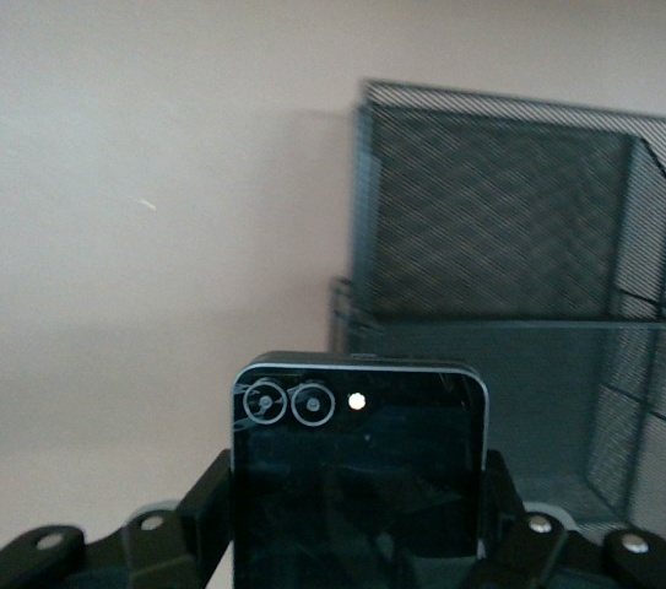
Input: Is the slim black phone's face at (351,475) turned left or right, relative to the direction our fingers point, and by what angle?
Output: 0°
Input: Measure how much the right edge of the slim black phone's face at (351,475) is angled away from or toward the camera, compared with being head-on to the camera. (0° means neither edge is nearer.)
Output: 5° toward
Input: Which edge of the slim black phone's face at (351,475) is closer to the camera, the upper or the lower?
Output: Upper
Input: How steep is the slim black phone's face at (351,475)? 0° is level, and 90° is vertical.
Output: 11°
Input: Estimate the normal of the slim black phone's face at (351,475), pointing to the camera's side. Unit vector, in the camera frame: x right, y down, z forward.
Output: [-0.12, 0.09, -0.99]
